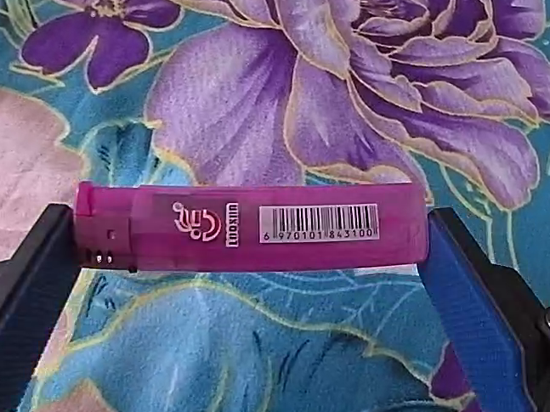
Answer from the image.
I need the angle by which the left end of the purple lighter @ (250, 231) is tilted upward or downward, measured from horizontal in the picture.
Down by 1 deg
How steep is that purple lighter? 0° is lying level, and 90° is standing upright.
0 deg
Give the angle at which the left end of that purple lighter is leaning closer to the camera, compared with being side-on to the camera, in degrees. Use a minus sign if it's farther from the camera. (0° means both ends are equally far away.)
2
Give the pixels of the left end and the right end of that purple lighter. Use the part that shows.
(73, 229) and (426, 220)
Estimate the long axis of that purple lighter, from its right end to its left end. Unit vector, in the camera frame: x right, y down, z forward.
x=-1.00, y=0.03, z=-0.08
